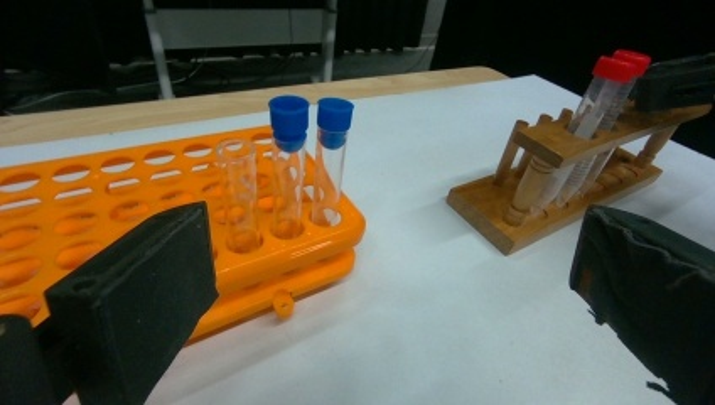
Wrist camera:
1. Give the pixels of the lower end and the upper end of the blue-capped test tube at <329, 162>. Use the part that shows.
<324, 225> and <334, 98>
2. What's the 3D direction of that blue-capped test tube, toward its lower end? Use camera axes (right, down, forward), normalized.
x=-0.11, y=0.78, z=0.61
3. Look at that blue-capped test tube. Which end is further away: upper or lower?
The lower end
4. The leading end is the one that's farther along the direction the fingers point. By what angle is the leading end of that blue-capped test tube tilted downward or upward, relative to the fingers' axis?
69° downward
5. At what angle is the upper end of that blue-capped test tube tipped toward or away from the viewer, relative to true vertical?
2° away from the viewer
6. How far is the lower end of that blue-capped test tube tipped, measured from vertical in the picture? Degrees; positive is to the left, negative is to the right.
5
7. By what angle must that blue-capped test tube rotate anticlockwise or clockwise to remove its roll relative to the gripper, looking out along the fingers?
Turn it 7° anticlockwise
